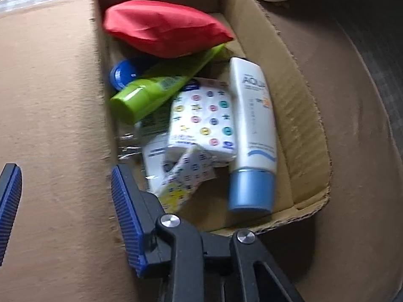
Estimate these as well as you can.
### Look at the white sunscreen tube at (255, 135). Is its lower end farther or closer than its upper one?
closer

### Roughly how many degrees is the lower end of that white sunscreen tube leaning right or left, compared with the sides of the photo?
3° right

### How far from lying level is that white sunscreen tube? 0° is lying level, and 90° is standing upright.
2°

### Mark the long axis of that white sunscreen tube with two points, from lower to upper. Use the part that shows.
(253, 215) and (245, 56)

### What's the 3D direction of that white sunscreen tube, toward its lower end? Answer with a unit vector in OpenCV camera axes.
[-0.04, 0.92, -0.39]

